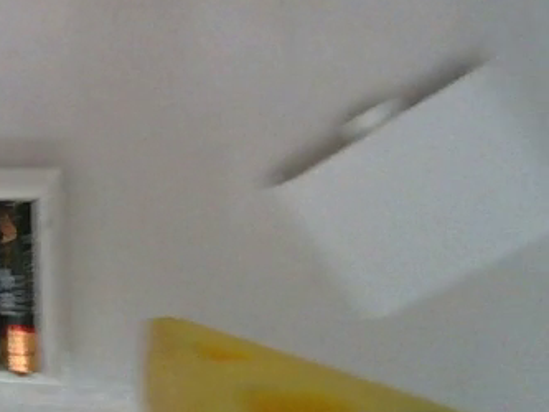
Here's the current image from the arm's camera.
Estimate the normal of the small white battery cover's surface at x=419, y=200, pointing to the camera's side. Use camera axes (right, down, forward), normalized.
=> x=0.20, y=0.29, z=-0.94
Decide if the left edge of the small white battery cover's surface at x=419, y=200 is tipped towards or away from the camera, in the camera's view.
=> towards the camera
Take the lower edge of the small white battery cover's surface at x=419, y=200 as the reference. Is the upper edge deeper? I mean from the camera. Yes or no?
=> no
